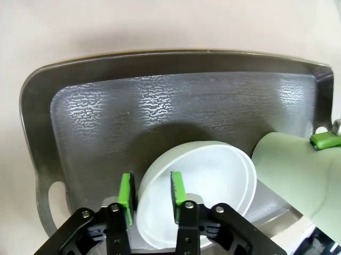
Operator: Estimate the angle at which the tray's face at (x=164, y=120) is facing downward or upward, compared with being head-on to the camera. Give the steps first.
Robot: Normal (right, down, forward): [0.29, 0.25, -0.92]
Result: 13° downward.
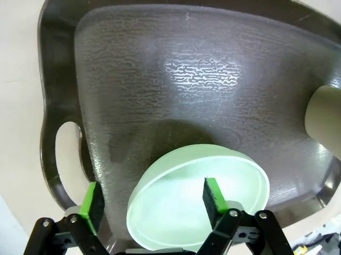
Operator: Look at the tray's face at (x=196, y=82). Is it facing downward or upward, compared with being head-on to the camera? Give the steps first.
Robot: Normal (right, down, forward): [0.15, 0.41, -0.90]
Result: Downward.
